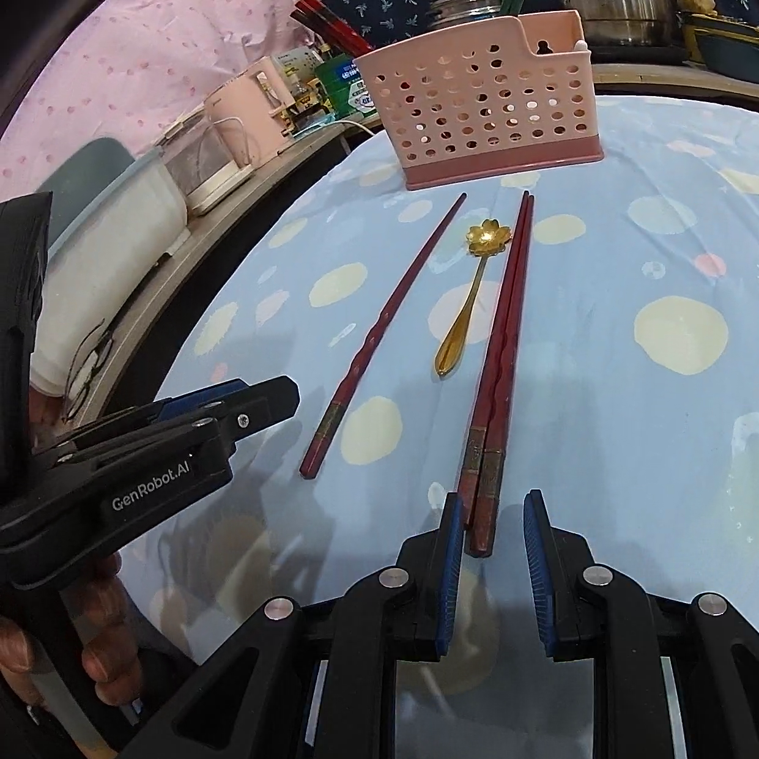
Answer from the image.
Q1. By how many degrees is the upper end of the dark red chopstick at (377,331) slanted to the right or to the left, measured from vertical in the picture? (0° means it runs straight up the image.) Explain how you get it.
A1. Ends: upper (466,193); lower (304,478)
Result: to the right by 30 deg

